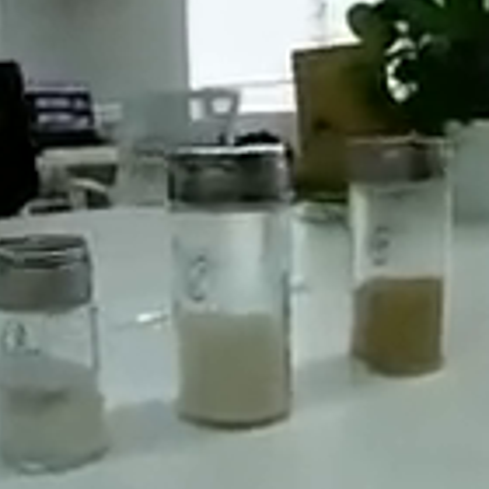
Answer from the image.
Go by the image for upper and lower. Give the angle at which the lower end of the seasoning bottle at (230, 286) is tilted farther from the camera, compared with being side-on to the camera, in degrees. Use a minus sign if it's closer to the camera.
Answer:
14
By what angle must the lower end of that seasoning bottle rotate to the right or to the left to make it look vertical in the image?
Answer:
turn it 4° left
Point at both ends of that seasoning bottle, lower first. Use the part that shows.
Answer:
(239, 426) and (219, 145)
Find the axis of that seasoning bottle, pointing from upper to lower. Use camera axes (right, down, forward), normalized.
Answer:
x=0.07, y=0.98, z=0.19
